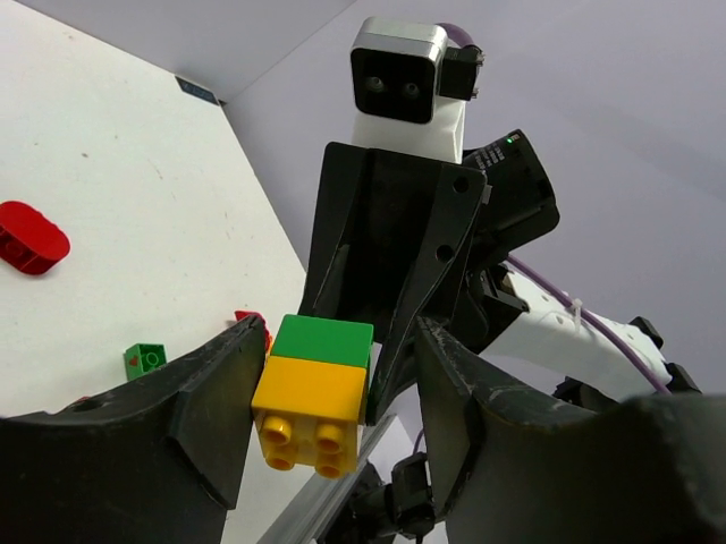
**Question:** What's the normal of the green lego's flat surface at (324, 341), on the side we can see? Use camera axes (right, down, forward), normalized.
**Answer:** [0.04, -0.77, -0.64]

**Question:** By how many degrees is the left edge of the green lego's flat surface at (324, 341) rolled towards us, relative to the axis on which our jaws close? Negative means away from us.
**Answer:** 2

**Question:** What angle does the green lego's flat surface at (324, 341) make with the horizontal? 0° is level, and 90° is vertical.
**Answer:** 54 degrees

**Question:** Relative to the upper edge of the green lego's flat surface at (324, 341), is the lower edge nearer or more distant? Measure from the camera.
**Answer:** Nearer

